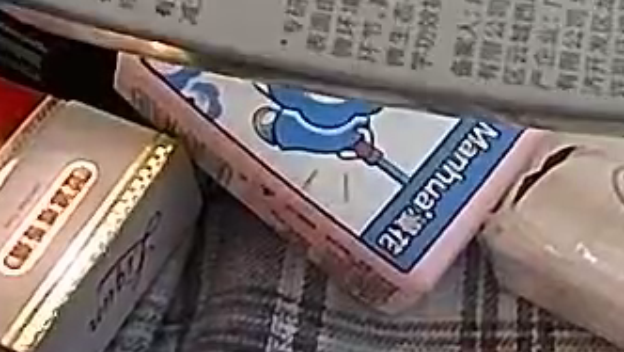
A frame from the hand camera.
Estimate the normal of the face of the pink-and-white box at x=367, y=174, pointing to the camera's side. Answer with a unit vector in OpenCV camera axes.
x=0.07, y=-0.25, z=-0.96

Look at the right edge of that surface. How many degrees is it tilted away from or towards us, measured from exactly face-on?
7 degrees away from us.

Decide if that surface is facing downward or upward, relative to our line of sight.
Upward.

